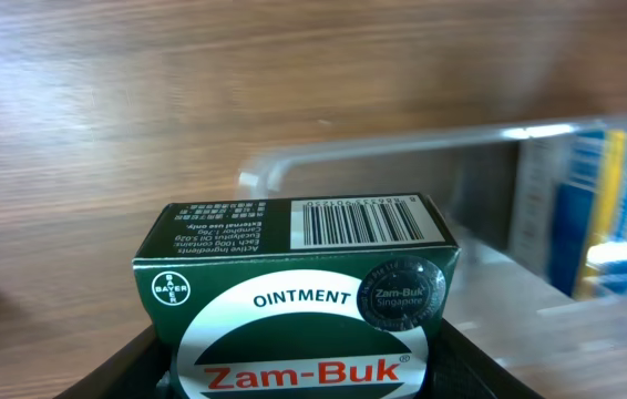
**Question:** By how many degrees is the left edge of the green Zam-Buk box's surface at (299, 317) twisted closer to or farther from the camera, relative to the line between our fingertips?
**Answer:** Closer to the camera by 2 degrees

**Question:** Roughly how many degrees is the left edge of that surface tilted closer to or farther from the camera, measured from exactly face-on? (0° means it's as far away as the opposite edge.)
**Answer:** Closer to the camera by 1 degree

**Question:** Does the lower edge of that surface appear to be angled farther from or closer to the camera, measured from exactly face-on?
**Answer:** Farther from the camera

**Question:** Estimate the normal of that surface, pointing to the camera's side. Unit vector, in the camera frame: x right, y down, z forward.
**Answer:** [0.05, 0.36, -0.93]

